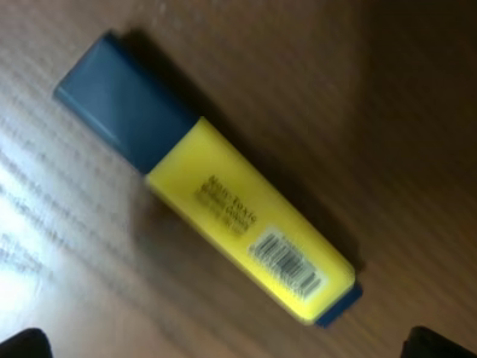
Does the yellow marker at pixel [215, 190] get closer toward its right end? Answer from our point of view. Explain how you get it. Ends: right [344, 312]; left [78, 62]
Axis, left to right (right, down, forward): (0.69, 0.67, 0.27)
Result: no
